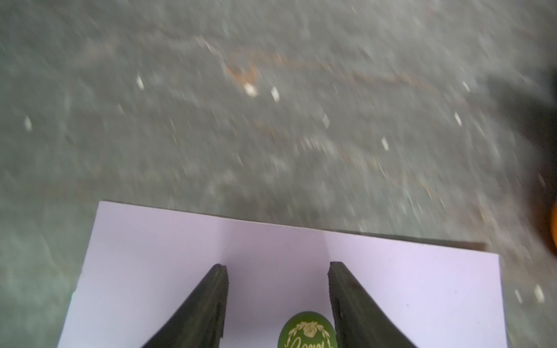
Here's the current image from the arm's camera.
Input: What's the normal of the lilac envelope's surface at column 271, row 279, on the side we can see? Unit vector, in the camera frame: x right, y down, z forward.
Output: [0.14, -0.11, -0.98]
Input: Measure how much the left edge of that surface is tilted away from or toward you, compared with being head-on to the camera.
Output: 7° toward me.
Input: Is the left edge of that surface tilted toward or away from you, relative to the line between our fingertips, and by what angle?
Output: 8° toward me.
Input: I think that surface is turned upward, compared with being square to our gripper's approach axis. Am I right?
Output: Yes.
